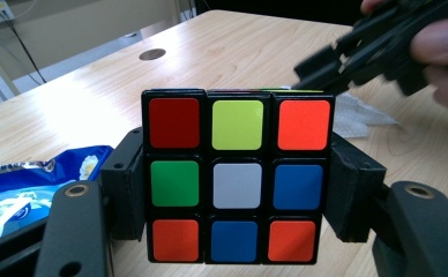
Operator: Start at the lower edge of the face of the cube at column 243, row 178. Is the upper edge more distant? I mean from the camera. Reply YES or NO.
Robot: NO
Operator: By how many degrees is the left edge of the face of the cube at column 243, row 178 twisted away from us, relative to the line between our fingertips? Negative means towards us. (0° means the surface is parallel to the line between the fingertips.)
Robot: 2
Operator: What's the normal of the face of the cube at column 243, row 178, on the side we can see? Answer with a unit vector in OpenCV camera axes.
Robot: (0.05, 0.13, -0.99)
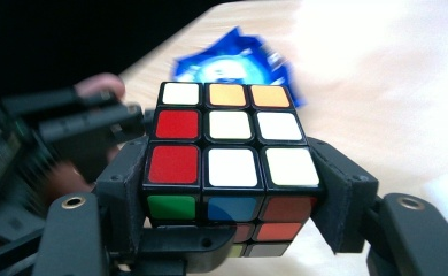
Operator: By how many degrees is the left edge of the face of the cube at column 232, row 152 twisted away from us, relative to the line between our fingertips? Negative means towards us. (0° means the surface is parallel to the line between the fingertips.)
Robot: -2
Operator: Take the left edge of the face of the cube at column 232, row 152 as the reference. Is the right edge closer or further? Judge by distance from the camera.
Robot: Further.
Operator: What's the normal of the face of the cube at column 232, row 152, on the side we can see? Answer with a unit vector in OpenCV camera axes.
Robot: (0.11, -0.67, -0.73)
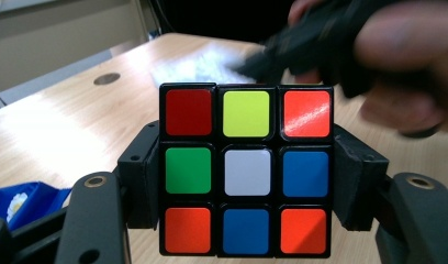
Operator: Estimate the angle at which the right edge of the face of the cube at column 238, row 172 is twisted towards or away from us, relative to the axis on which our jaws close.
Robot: 2 degrees towards us.
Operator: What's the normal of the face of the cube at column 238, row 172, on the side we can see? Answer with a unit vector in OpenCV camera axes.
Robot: (0.01, 0.02, -1.00)
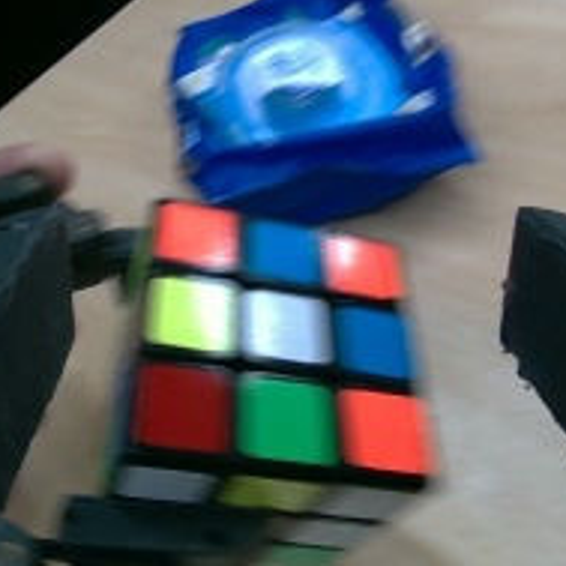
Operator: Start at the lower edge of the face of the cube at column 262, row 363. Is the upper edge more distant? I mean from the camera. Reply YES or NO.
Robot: YES
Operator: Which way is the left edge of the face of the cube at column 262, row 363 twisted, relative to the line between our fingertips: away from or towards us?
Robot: Towards us.
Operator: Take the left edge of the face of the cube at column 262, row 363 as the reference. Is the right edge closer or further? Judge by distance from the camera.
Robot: Further.
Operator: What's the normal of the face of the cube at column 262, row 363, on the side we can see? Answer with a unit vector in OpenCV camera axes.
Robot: (0.27, -0.52, -0.81)
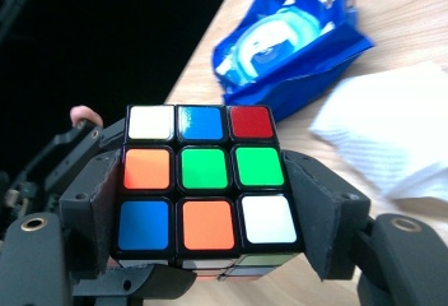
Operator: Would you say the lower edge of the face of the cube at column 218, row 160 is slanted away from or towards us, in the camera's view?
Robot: Towards us.
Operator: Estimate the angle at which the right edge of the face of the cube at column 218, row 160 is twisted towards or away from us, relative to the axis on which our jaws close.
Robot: 1 degree away from us.
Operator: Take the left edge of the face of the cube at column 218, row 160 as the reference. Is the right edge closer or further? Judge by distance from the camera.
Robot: Further.
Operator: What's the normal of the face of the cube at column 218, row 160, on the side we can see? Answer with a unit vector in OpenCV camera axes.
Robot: (0.17, -0.53, -0.83)
